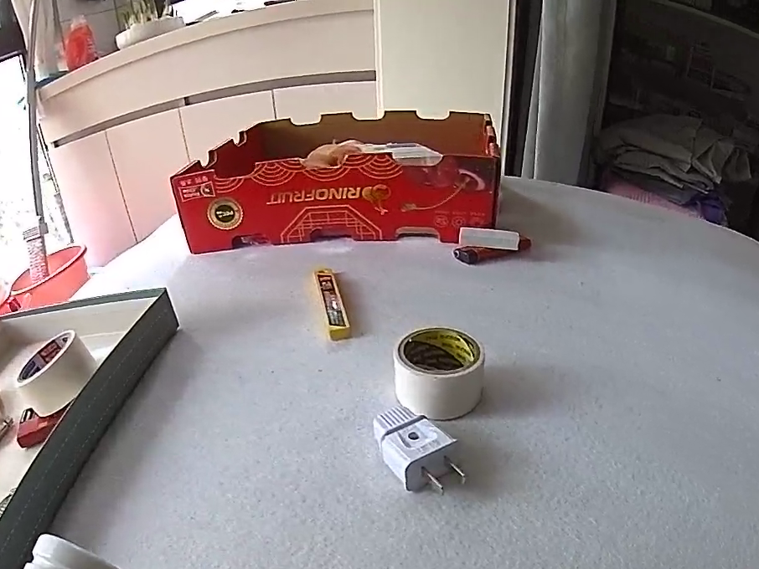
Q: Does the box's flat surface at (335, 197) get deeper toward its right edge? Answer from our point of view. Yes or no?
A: no
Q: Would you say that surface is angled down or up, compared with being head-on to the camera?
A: down
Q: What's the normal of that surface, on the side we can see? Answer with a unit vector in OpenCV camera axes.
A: [-0.13, 0.50, -0.86]
